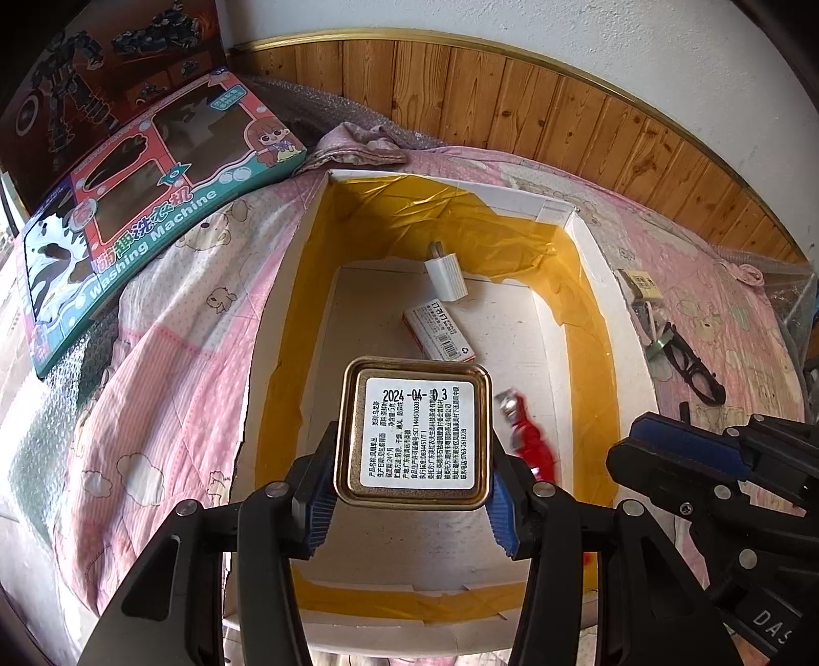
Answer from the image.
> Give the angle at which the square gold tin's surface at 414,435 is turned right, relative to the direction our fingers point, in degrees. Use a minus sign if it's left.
2
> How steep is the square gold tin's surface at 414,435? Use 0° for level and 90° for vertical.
8 deg.
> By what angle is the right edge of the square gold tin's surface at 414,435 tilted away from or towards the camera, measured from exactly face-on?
3 deg away.
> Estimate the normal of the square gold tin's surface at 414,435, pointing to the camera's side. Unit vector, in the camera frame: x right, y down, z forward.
x=0.04, y=-0.41, z=-0.91
